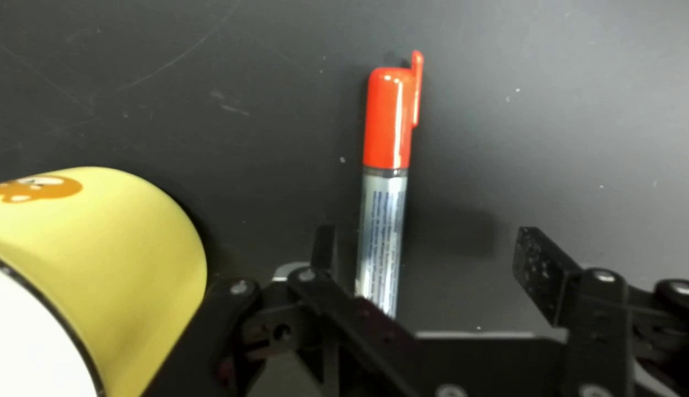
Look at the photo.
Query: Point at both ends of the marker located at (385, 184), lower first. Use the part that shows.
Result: (374, 315) and (395, 50)
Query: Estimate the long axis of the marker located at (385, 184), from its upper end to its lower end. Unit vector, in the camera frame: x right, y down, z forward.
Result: (-0.05, 0.96, 0.28)
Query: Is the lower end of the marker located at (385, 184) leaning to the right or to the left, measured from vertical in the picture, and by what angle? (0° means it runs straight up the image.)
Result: 5 degrees to the left.
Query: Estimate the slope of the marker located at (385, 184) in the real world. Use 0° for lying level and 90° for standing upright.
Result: 0 degrees.
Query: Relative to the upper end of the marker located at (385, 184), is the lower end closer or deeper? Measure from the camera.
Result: Deeper.
